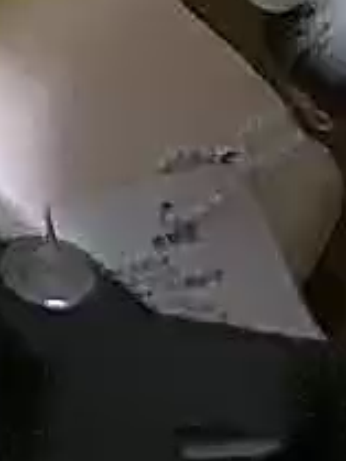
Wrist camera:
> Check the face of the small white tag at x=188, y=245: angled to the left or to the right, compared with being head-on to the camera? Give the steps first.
Normal (right, down, forward): [0.47, -0.29, -0.83]
Result: To the right.
